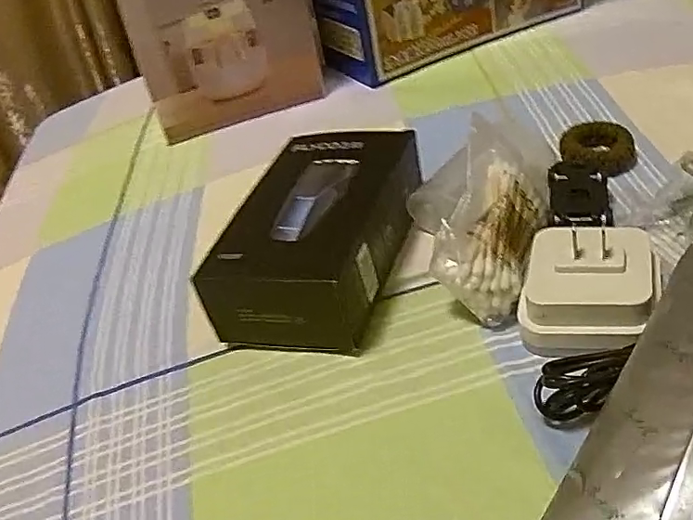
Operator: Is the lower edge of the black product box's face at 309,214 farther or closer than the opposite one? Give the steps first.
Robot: Normal (right, down, forward): (-0.23, -0.75, -0.62)
Result: closer
